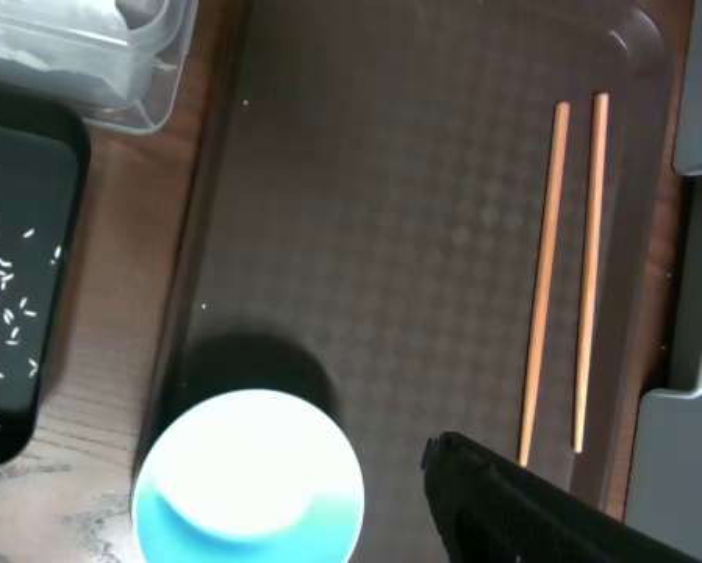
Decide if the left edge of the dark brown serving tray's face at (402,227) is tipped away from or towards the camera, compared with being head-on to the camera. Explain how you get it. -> Normal (right, down, forward): x=0.41, y=-0.02, z=-0.91
Result: Towards.
